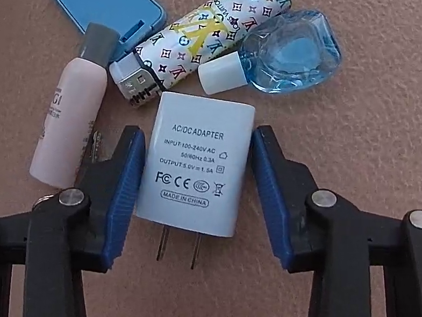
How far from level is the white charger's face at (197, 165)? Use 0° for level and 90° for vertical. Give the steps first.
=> Normal (right, down, forward): x=-0.05, y=-0.06, z=-1.00
Up: x=-0.13, y=-0.06, z=-0.99
Result: 5 degrees
